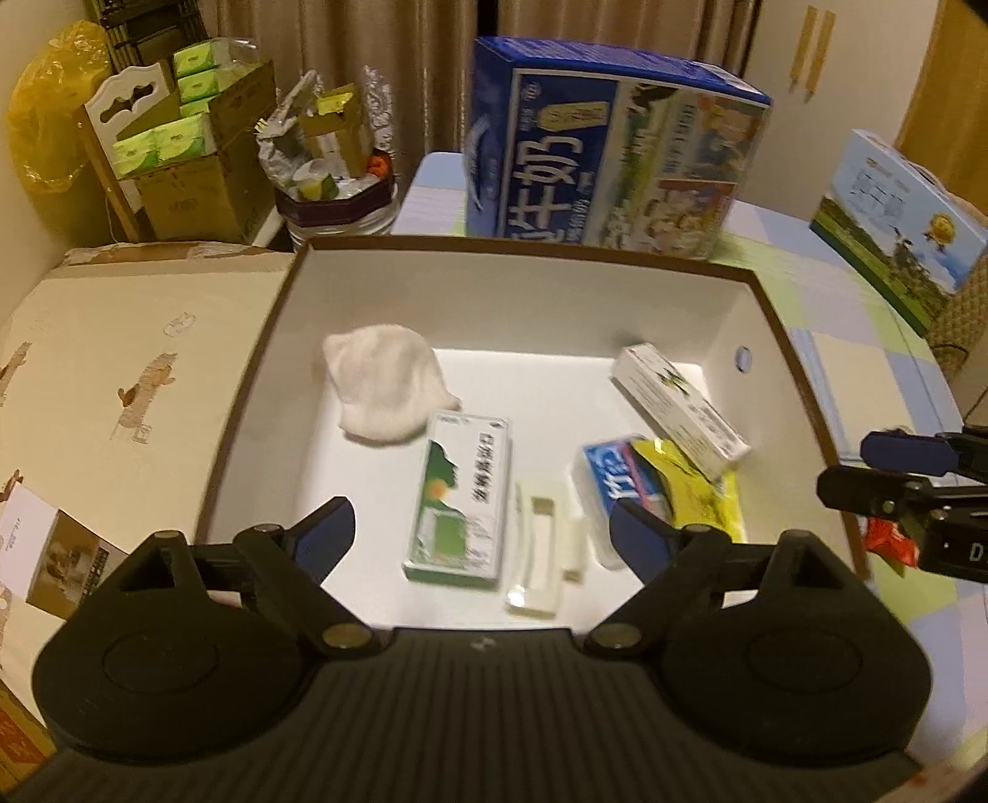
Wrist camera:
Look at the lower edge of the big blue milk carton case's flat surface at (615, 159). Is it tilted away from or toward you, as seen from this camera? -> Away.
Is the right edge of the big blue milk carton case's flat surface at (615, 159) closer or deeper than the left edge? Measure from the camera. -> Deeper.
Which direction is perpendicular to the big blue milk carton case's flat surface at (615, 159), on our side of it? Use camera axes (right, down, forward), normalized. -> [0.28, 0.81, -0.51]
